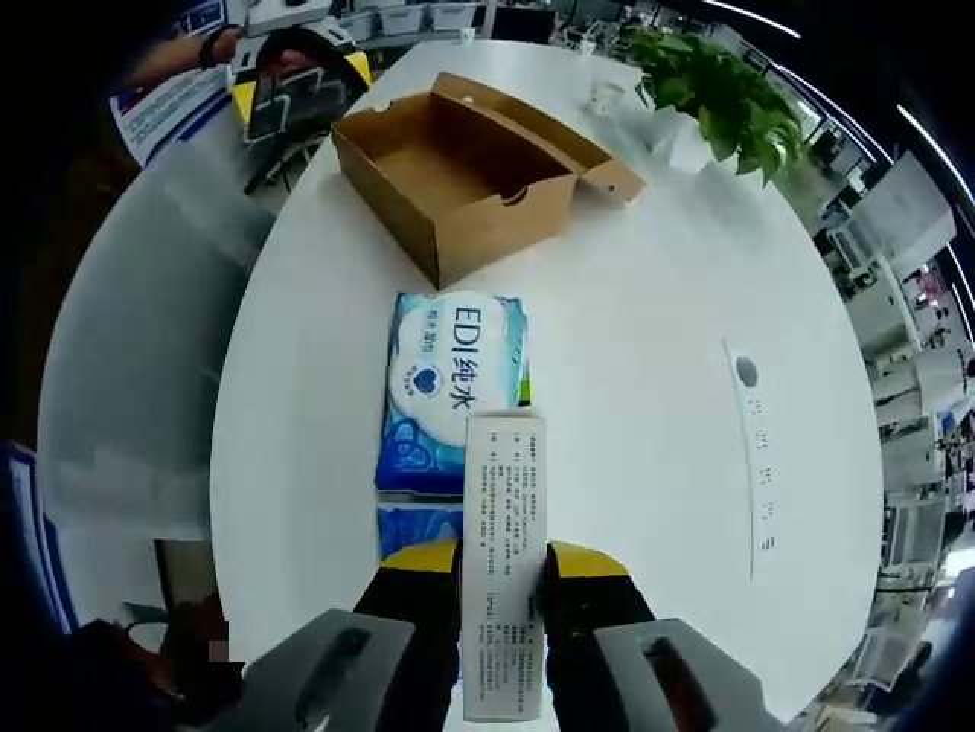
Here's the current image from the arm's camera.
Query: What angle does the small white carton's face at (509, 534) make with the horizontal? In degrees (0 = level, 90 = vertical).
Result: 6°
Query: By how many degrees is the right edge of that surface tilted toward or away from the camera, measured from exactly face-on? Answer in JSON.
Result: {"direction": "away", "degrees": 4}
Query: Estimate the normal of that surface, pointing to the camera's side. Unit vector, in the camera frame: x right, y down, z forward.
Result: [0.00, -0.45, -0.89]
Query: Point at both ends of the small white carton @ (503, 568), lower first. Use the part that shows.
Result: (499, 723) and (507, 407)
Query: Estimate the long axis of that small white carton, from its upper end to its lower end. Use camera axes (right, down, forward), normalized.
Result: [-0.05, 0.90, -0.44]
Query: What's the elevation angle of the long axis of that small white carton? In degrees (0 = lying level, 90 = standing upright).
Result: 4°
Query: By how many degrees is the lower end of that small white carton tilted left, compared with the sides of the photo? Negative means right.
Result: 2
